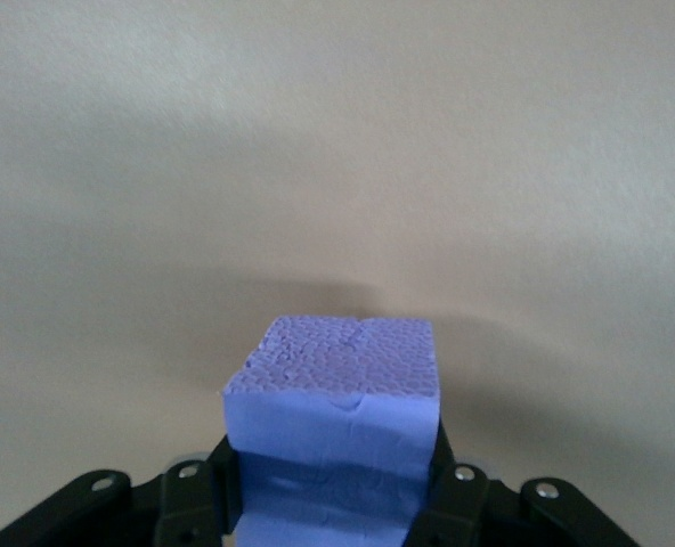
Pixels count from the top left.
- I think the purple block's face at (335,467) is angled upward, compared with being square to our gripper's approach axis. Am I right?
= no
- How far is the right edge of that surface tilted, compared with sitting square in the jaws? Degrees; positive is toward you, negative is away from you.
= 5
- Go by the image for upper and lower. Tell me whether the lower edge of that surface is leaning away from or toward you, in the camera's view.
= away from me
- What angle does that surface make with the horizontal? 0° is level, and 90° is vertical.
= 2°
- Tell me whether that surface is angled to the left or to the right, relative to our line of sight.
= to the left
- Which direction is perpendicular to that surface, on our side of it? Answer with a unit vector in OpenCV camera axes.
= (-0.15, 0.24, -0.96)
